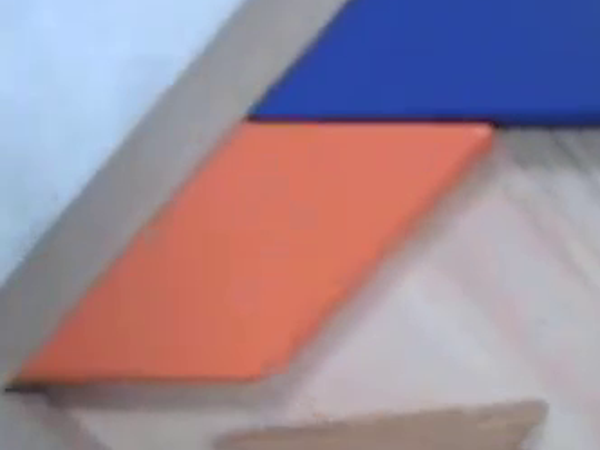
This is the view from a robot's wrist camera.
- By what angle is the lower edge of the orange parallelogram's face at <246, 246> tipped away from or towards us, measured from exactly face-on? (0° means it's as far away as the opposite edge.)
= 2 deg away
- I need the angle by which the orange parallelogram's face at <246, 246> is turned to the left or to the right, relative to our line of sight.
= 23 deg left
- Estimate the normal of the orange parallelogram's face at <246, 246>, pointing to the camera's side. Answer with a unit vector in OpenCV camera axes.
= [-0.33, 0.01, -0.94]
